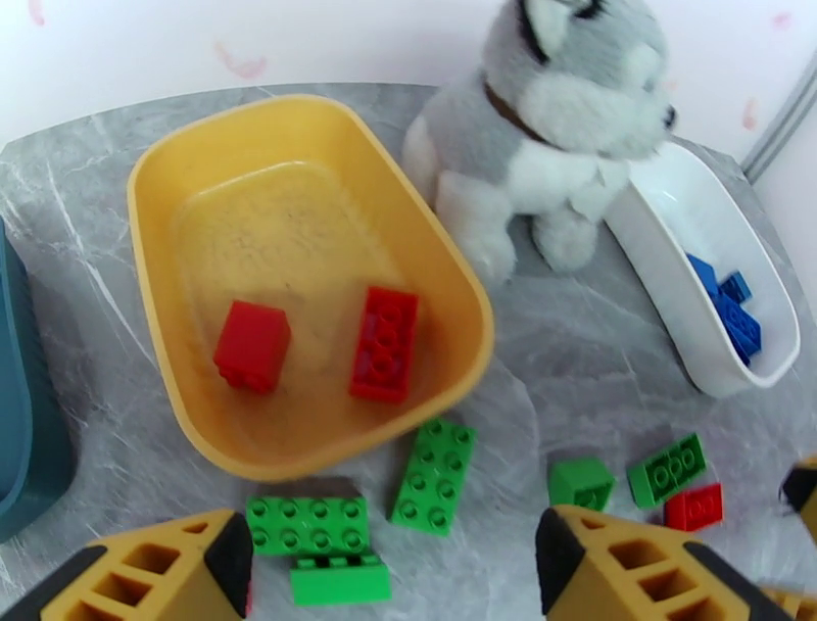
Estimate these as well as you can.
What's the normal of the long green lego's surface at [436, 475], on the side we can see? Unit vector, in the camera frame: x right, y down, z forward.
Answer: x=0.16, y=-0.47, z=-0.87
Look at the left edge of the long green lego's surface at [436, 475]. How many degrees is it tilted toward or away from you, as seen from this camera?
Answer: 13° toward
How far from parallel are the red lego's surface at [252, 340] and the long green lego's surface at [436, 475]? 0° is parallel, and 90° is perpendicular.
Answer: 2°
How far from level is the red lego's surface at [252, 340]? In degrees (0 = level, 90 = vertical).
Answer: 2°
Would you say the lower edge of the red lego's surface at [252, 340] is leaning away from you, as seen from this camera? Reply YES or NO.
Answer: NO
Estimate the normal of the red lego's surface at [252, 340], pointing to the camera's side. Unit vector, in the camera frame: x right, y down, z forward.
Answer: x=0.12, y=-0.46, z=-0.88
